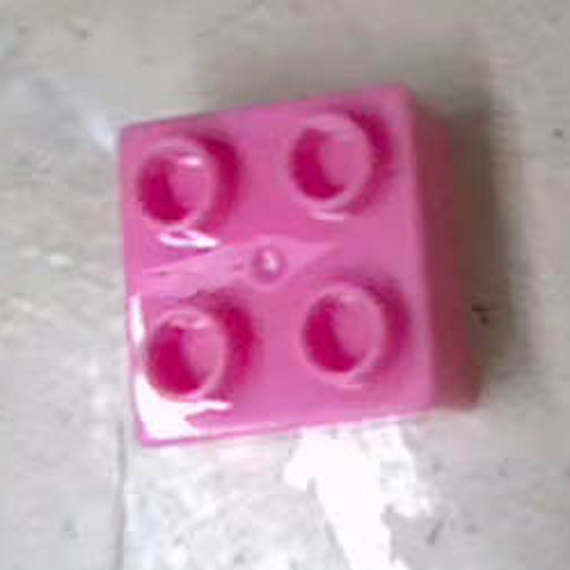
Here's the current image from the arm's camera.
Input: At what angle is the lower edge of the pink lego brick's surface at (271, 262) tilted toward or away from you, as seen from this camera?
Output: Toward by 6 degrees
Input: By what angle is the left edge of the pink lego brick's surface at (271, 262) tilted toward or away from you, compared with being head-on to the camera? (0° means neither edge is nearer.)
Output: Away by 16 degrees
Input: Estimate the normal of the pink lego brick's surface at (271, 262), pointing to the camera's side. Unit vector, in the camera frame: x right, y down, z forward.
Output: [-0.26, -0.09, -0.96]
